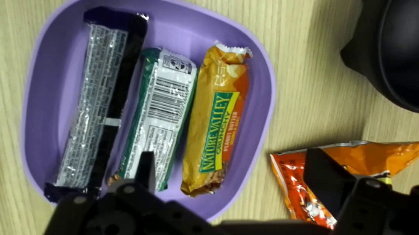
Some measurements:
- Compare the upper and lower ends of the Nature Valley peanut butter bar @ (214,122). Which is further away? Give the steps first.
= Ends: lower (198,197); upper (231,44)
Axis, upper to lower (right, down, forward): (-0.19, 0.95, 0.23)
Result: the lower end
